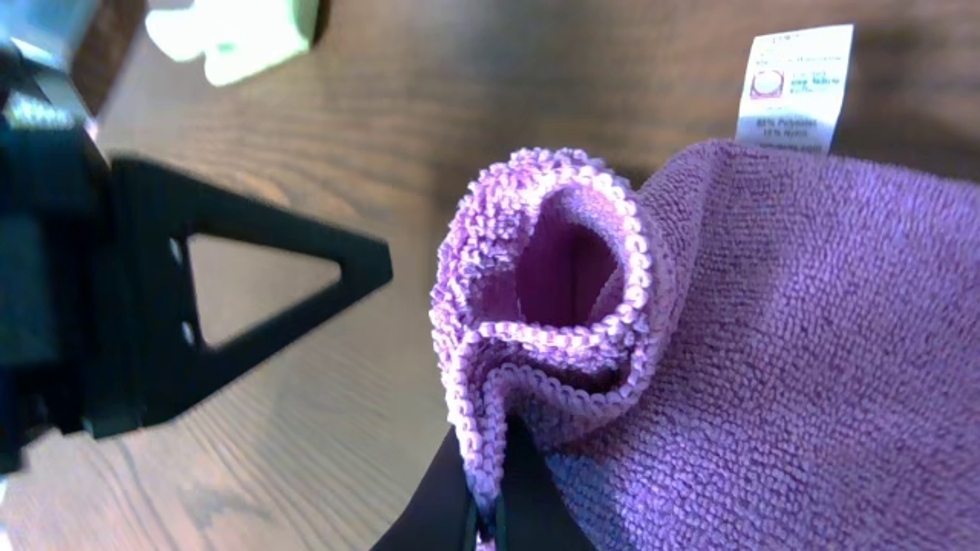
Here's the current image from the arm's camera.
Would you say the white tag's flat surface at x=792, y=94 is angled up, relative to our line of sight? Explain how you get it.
Normal (right, down, forward): x=-0.58, y=-0.19, z=-0.79
Result: Yes.
